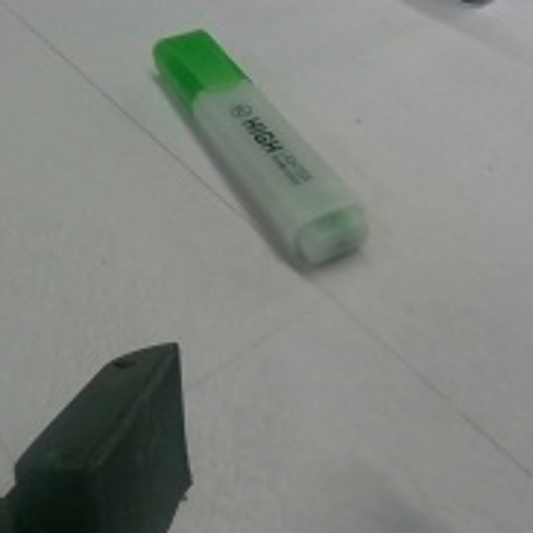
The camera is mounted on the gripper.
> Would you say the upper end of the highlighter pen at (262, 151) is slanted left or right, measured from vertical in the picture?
left
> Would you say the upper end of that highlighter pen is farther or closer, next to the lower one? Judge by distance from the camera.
farther
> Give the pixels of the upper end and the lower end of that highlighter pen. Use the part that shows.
(169, 33) and (345, 256)
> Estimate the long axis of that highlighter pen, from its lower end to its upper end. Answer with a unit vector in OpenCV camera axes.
x=-0.44, y=-0.65, z=0.62
